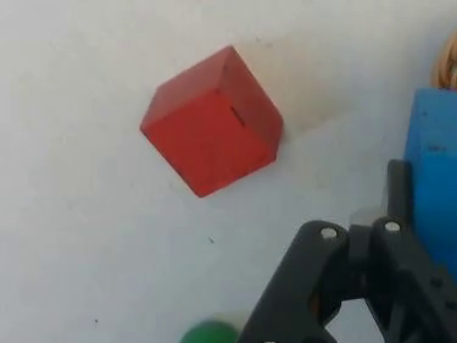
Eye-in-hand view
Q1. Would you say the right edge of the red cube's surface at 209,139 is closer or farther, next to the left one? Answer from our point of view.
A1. Closer

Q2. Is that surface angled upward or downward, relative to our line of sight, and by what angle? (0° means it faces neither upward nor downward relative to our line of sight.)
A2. Down by 30 degrees

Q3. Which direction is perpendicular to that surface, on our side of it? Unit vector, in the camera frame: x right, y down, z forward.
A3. (-0.14, 0.53, -0.83)

